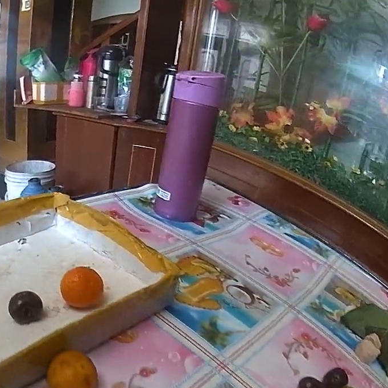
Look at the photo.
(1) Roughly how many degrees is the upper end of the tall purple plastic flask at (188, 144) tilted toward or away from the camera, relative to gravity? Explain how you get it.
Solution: Ends: upper (201, 69); lower (173, 220)
Axis, lower to upper (right, down, forward): (0.23, -0.93, -0.28)
Up: (0.24, -0.92, -0.30)
Result: 1 degree away.
